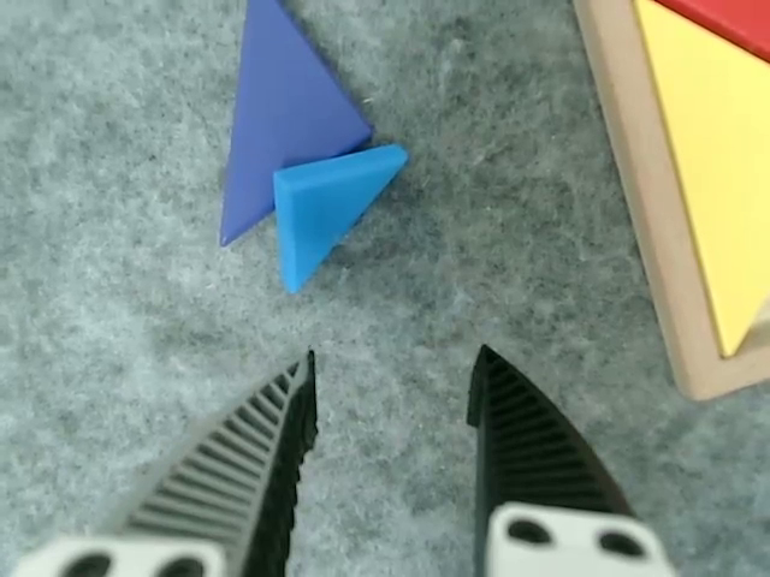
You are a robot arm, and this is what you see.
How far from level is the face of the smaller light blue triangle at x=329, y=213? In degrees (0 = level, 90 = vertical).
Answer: 41°
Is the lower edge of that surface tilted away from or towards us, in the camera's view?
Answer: away
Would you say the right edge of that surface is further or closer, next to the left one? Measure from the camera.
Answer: further
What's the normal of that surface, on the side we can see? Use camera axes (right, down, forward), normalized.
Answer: x=0.49, y=0.57, z=-0.66
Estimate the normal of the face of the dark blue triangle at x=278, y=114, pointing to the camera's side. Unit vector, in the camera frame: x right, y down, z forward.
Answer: x=0.08, y=0.10, z=-0.99
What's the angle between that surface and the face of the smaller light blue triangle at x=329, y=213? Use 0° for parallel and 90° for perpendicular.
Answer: 41°
